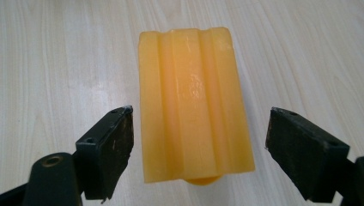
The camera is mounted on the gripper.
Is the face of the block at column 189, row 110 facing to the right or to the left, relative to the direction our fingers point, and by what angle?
0°

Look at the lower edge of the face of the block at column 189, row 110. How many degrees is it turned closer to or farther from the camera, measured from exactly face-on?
14° closer to the camera

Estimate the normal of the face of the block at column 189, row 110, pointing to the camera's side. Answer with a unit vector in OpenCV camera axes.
(0.01, -0.27, -0.96)

